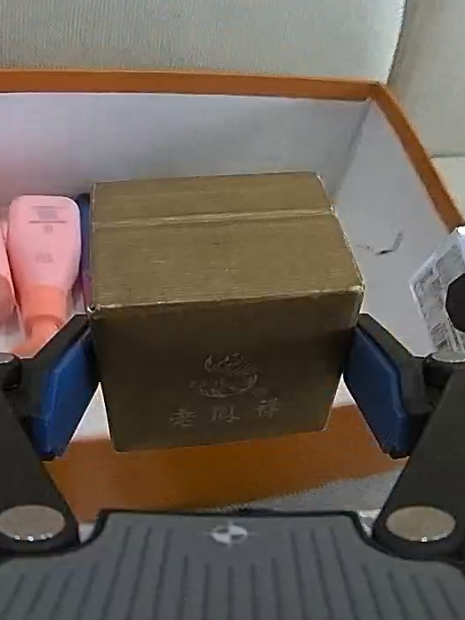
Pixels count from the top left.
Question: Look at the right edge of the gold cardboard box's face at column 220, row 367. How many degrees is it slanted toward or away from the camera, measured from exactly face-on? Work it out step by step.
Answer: Normal (right, down, forward): [0.14, 0.67, -0.73]
Result: away by 10 degrees

